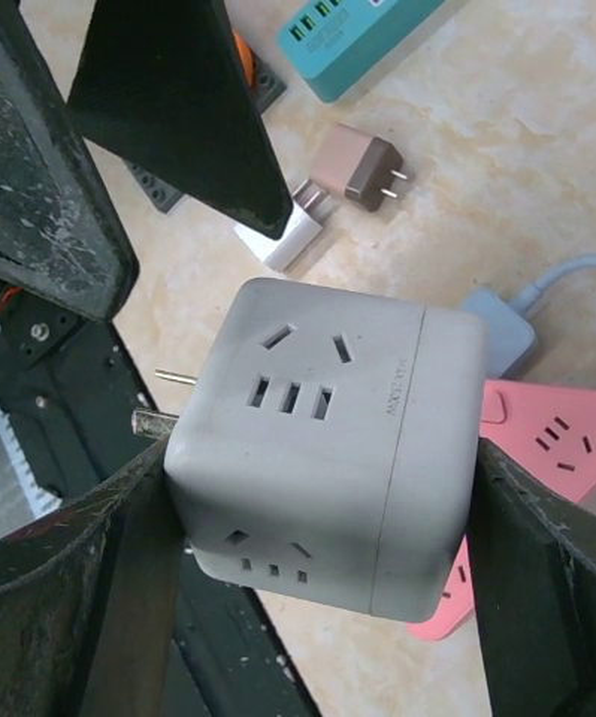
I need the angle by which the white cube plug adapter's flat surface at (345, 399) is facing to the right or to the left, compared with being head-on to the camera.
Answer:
0°
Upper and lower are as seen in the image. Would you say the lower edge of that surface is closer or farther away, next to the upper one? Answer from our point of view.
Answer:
closer
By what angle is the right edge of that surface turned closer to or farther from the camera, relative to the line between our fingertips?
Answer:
0°
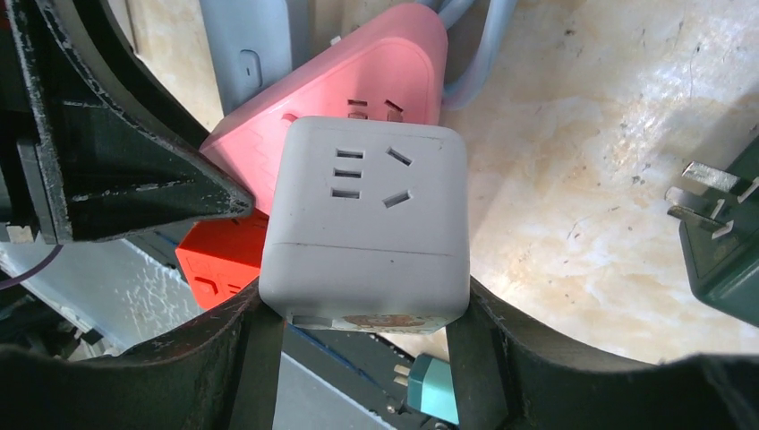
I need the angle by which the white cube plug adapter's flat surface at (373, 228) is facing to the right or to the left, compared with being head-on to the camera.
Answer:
to the right by 2°
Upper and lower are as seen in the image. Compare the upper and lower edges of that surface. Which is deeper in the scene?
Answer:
the upper edge
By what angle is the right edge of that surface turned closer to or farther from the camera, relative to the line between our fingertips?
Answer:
farther from the camera by 2°
